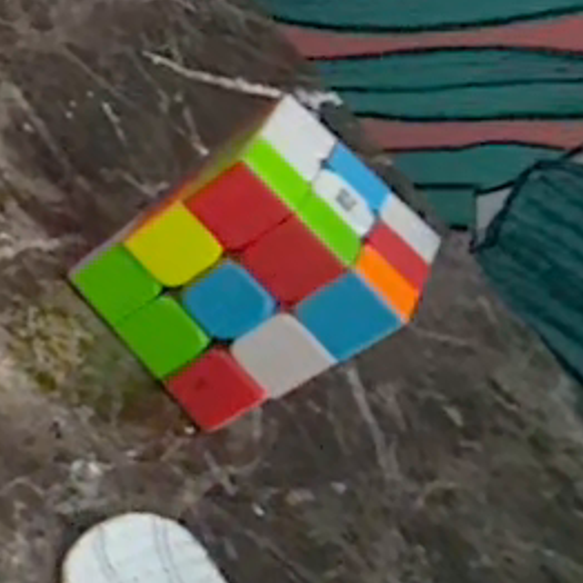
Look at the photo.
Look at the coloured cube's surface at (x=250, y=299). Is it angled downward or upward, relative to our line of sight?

down

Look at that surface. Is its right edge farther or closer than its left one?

closer

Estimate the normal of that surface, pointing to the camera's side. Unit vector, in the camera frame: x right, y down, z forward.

x=-0.17, y=0.24, z=-0.96

